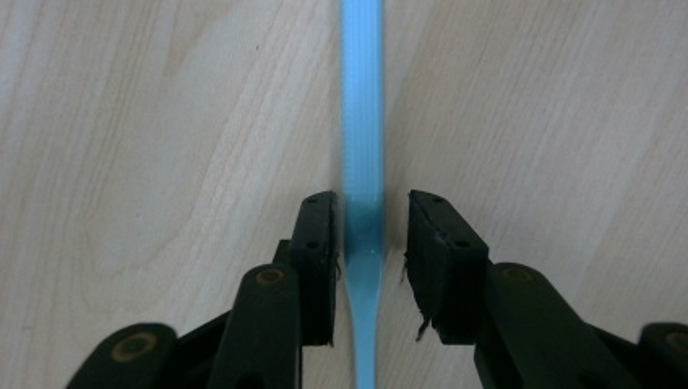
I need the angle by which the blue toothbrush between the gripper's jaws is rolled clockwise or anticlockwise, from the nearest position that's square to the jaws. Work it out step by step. Ends: upper (362, 0); lower (364, 388)
Axis, lower to upper (right, down, forward): (-0.01, -0.99, -0.13)
Fingers: (0.00, -0.32, 0.95)
Result: Anticlockwise by 1°.
